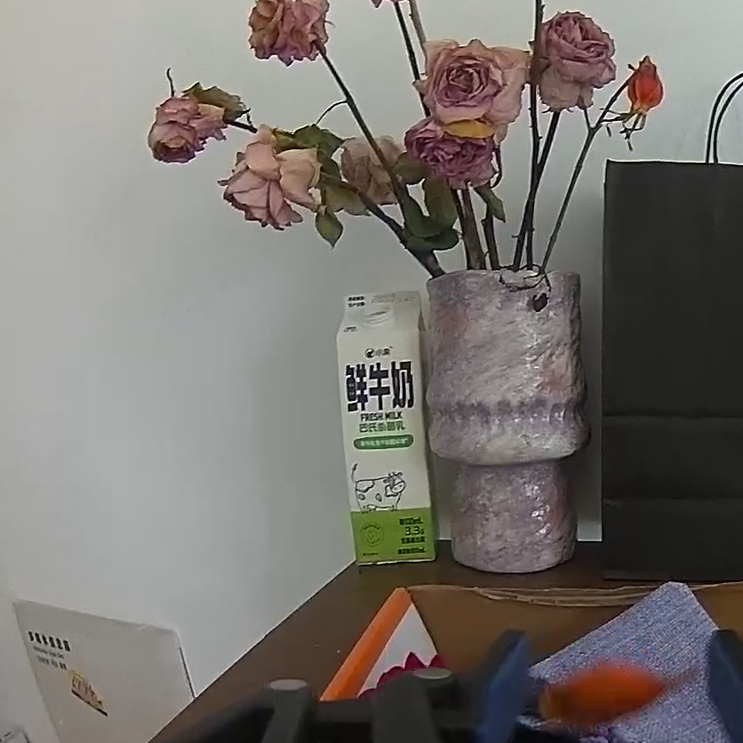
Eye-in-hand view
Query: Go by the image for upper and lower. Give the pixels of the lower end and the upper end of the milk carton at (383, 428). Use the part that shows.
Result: (399, 563) and (375, 292)
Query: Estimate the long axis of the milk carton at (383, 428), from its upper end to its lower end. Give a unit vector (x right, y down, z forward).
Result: x=0.08, y=1.00, z=0.01
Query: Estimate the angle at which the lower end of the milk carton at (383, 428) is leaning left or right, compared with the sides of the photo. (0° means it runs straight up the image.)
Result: Right by 5 deg.
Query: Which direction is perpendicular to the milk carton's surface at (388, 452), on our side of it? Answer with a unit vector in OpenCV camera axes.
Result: x=-0.18, y=0.03, z=-0.98
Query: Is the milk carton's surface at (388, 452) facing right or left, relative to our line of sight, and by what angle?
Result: Left by 9 deg.
